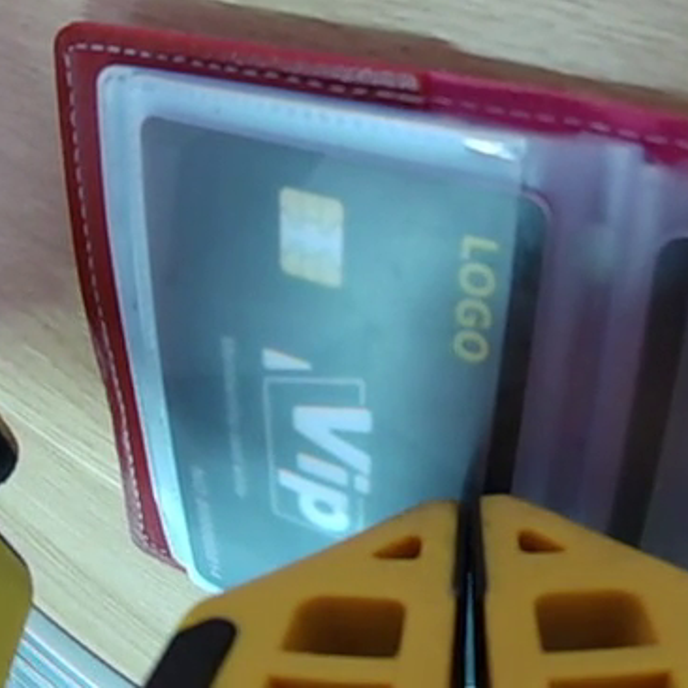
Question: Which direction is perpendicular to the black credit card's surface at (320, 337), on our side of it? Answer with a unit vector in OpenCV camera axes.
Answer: [-0.48, 0.44, -0.76]

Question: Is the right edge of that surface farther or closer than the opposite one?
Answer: Closer.

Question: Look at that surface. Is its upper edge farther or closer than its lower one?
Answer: Closer.

